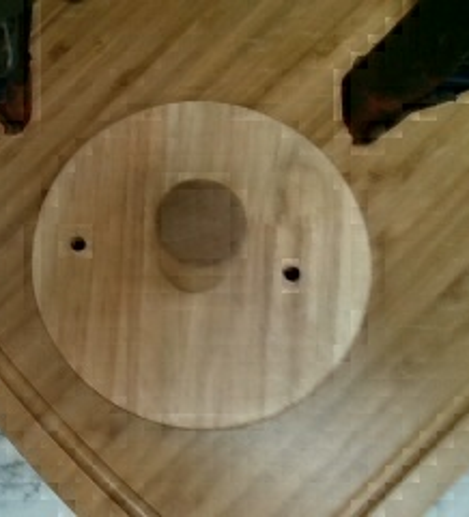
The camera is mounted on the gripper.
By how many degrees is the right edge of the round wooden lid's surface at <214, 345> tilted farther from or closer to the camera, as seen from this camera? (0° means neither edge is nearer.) Farther from the camera by 4 degrees.
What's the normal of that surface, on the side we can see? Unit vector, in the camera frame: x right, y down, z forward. (0.09, -0.18, -0.98)
